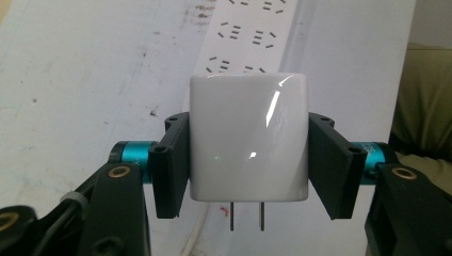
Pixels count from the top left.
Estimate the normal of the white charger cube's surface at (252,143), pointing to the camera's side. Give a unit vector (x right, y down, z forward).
x=-0.02, y=-0.02, z=-1.00
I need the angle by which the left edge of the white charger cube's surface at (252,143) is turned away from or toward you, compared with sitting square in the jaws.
Away by 1 deg.
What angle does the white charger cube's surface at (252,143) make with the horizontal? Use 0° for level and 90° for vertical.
10 deg.
